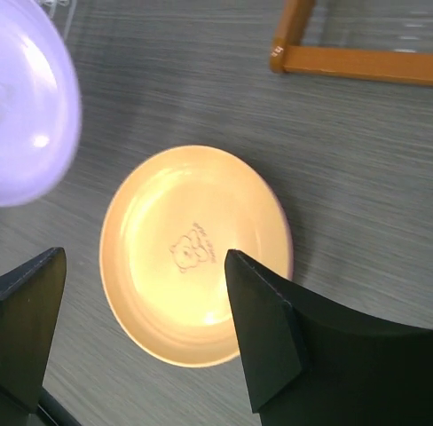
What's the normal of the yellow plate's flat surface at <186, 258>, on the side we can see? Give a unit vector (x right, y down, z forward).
[-0.37, -0.04, -0.93]
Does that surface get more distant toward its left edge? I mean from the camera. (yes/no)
Yes
